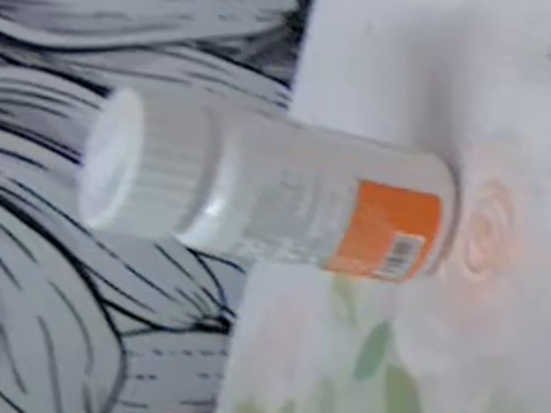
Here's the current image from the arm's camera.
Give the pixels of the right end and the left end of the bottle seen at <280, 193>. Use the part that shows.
<450, 230> and <82, 149>
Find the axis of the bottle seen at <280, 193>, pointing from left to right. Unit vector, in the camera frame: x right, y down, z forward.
(0.93, 0.23, 0.29)
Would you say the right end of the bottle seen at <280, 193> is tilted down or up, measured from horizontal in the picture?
down
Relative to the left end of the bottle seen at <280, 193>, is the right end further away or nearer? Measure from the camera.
further away
